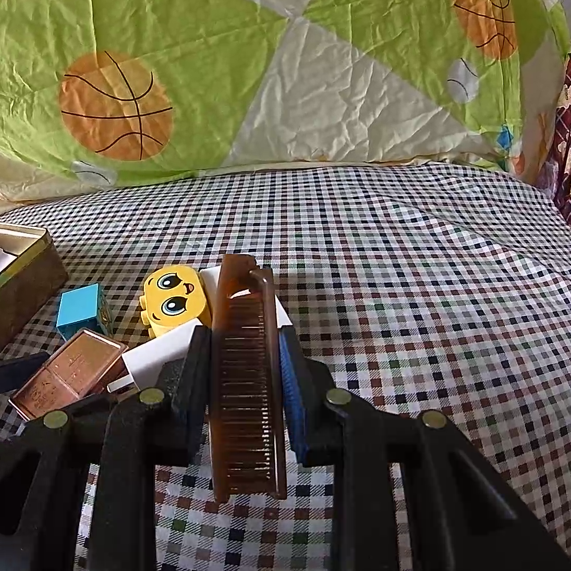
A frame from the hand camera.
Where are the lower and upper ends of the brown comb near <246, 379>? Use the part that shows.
<247, 502> and <244, 254>
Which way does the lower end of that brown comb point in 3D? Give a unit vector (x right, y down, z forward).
[0.09, 0.83, -0.55]
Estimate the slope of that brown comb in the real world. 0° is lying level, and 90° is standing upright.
16 deg
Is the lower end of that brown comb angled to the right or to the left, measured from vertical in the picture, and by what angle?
1 deg right
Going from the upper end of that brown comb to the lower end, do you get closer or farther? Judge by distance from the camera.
closer
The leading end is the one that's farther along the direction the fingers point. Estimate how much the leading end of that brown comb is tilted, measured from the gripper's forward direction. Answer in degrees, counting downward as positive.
-35
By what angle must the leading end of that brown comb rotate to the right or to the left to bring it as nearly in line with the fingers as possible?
0 deg
